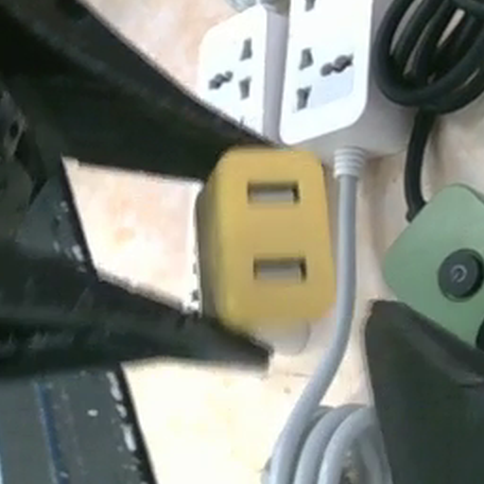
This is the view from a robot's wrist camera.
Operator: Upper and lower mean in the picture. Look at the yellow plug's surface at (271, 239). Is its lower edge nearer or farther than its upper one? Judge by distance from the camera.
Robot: nearer
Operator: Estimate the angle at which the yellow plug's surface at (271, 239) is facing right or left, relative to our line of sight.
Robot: right by 11°
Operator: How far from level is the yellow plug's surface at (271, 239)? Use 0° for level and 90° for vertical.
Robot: 56°
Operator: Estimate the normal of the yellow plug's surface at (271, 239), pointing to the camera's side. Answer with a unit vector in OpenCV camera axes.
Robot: [0.16, -0.19, -0.97]
